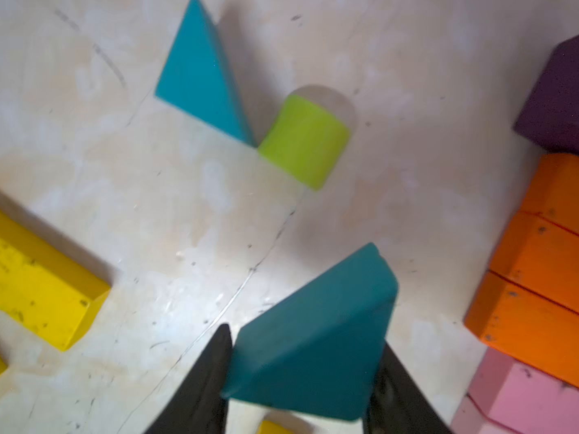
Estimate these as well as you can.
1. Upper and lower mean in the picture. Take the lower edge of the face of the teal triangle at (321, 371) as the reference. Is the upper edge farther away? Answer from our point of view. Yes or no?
No.
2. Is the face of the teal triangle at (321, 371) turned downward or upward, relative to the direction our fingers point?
Up.
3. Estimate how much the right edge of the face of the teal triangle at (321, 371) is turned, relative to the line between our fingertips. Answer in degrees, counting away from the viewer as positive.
0
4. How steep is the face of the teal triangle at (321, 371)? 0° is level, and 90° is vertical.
6 degrees.
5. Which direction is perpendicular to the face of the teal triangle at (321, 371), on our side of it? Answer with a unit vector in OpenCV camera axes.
[0.01, 0.27, -0.96]
